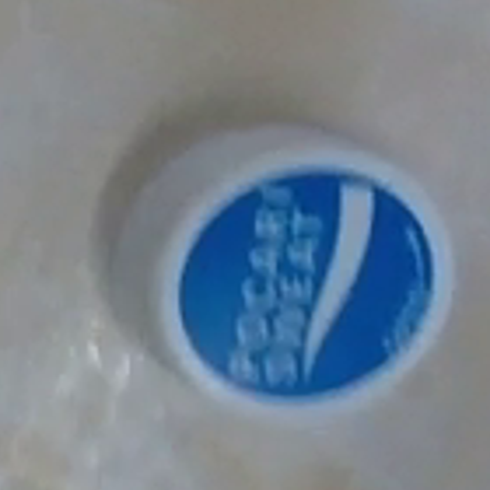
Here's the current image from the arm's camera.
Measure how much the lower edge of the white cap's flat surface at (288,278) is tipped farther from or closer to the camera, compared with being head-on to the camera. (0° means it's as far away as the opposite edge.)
Farther from the camera by 10 deg.
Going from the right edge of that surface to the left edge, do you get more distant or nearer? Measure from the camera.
Nearer.
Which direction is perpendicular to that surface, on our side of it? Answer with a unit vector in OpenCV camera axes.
(0.28, 0.14, -0.95)
